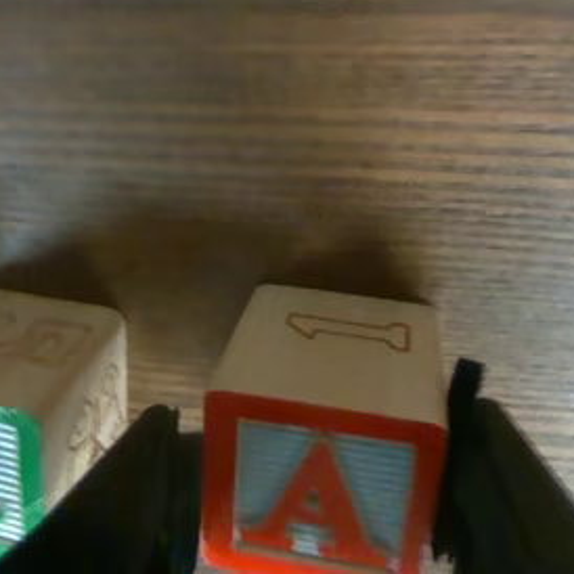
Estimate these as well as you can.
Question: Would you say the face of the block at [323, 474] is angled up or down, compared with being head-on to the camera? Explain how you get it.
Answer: Normal (right, down, forward): [-0.16, 0.29, -0.94]
Result: Down.

